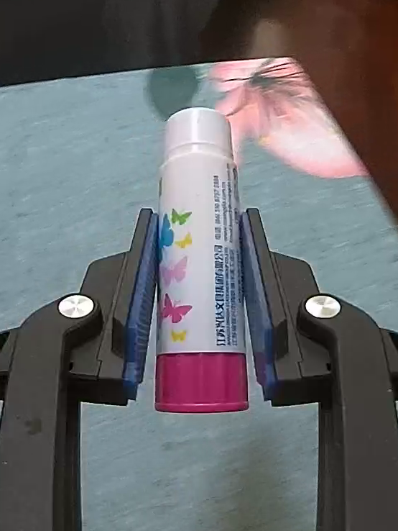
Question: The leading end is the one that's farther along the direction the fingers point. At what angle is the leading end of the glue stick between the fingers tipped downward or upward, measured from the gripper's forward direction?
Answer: 37 deg up

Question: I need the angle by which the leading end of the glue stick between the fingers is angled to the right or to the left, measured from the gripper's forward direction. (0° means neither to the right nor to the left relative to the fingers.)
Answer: 0 deg

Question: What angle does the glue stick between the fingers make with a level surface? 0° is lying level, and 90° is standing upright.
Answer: 13 deg

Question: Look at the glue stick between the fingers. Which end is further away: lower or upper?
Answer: upper

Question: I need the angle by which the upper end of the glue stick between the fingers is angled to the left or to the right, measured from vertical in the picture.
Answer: 0 deg

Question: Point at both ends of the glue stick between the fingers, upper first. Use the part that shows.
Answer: (200,107) and (202,413)

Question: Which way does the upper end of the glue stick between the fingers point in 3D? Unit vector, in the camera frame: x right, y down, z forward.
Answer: x=0.00, y=-0.95, z=0.31

